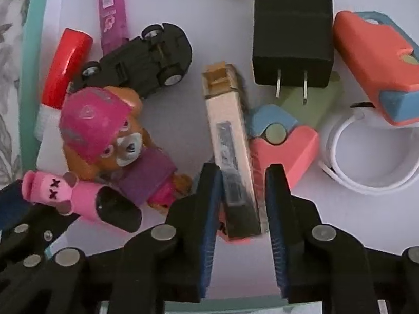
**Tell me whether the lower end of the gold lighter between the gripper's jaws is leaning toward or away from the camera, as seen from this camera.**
Toward.

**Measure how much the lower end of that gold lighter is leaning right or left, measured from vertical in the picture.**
Right by 9°.

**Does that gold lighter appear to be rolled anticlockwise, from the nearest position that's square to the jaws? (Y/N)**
Y

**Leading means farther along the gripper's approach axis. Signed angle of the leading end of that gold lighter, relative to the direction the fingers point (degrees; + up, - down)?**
54

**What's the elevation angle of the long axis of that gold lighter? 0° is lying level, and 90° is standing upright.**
6°.

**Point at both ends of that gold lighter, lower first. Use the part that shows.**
247,237 and 218,62

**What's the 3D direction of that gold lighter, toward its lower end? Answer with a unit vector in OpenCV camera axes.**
[0.14, 0.98, -0.16]

